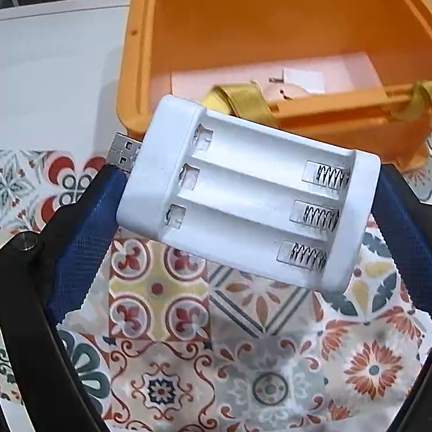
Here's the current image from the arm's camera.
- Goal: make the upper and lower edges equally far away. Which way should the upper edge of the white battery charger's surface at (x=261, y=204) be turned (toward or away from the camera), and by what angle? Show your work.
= Normal (right, down, forward): (-0.12, -0.04, -0.99)
Result: turn it 4° toward the camera
